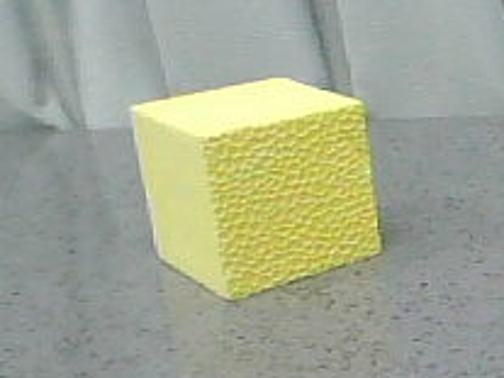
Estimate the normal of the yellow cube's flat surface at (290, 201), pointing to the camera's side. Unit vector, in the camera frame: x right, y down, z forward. [0.41, 0.21, -0.89]
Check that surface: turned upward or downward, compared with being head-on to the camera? downward
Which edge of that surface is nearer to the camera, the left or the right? the left edge
